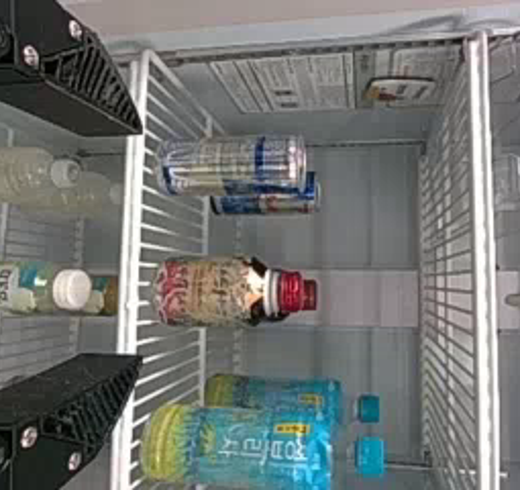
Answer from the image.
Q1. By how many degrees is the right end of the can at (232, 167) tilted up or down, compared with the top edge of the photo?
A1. up by 2 deg

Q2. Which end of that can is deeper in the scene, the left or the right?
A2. the left end

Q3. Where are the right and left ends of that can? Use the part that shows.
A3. (305, 165) and (155, 169)

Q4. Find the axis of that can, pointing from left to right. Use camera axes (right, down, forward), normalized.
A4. [0.98, 0.00, -0.21]

